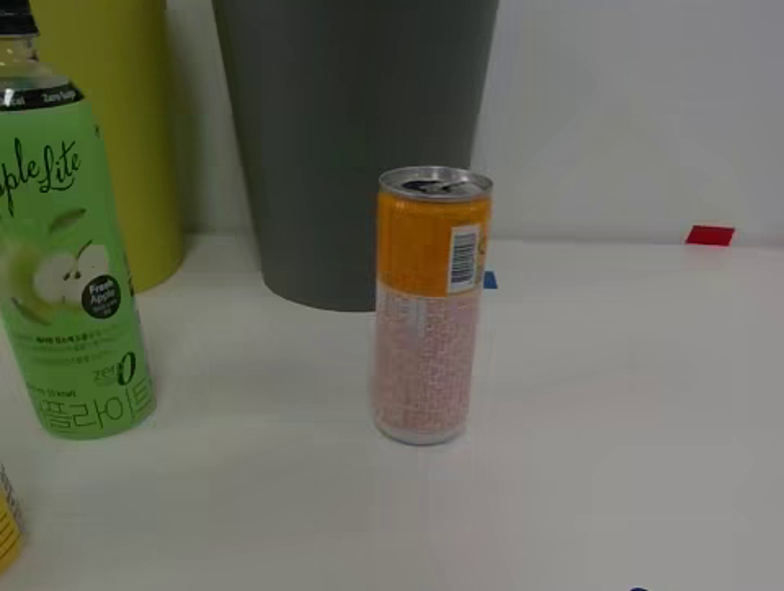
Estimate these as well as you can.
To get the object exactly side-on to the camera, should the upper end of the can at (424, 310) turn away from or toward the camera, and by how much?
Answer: Turn it 26 deg away from the camera.
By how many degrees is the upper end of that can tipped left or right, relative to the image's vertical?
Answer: 5 deg right.
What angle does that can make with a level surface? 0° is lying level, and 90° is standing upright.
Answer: 89 deg.
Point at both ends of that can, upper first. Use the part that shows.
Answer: (435, 166) and (413, 444)
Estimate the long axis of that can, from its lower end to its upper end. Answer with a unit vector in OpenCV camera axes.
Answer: [0.04, -0.91, -0.41]
